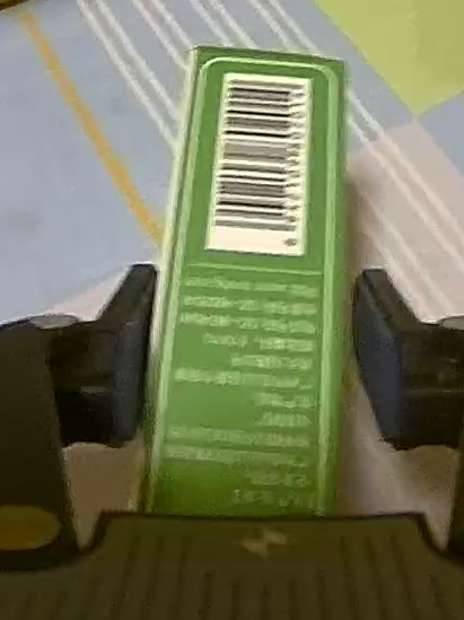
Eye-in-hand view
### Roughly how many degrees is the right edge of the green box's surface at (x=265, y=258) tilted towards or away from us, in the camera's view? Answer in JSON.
{"direction": "away", "degrees": 2}

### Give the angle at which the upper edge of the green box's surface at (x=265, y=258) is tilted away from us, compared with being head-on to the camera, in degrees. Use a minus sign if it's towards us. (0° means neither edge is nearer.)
24

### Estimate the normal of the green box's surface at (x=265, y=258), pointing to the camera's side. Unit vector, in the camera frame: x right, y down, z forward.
(0.00, -0.35, -0.94)

